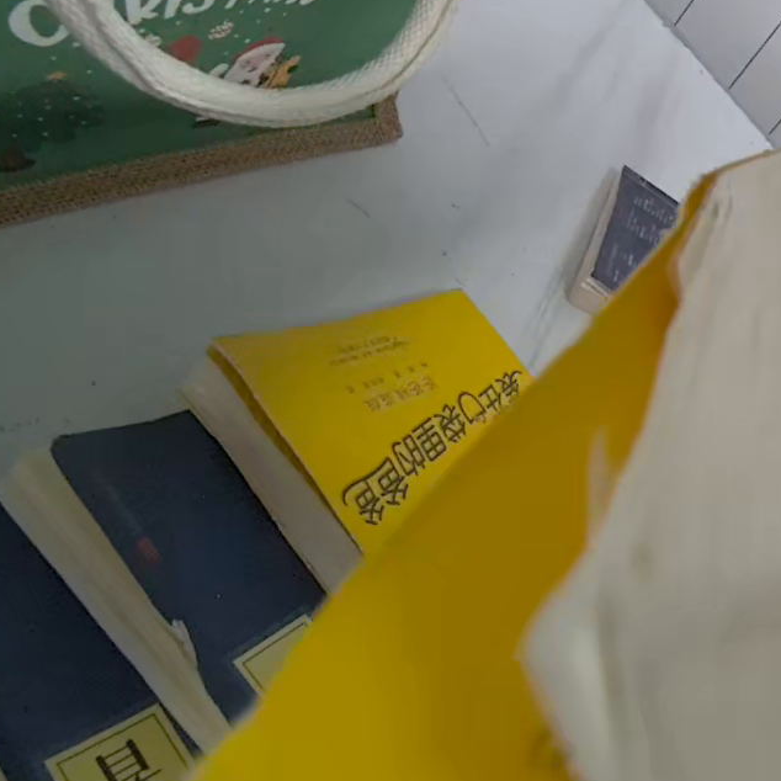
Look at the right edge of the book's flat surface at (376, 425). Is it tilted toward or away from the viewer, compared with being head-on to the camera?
Away.
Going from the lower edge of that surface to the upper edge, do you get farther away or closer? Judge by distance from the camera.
Farther away.
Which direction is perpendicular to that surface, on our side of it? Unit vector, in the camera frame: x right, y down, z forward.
x=0.56, y=-0.52, z=-0.64
